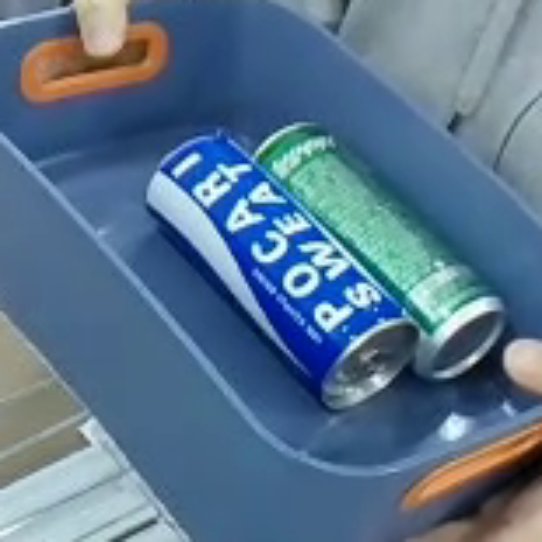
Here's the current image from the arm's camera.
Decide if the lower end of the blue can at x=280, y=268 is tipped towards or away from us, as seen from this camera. towards us
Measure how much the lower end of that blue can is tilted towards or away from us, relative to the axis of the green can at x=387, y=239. towards us by 2 degrees
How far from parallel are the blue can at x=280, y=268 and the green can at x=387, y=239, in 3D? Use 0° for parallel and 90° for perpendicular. 2 degrees
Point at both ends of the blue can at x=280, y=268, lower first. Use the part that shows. x=389, y=383 and x=167, y=157
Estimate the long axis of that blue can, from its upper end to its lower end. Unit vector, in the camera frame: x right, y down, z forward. [0.61, 0.64, -0.46]
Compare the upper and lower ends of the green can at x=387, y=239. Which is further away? the upper end
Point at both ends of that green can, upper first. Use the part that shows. x=276, y=132 and x=493, y=351
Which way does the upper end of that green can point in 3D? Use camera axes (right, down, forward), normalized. [-0.61, -0.66, 0.44]
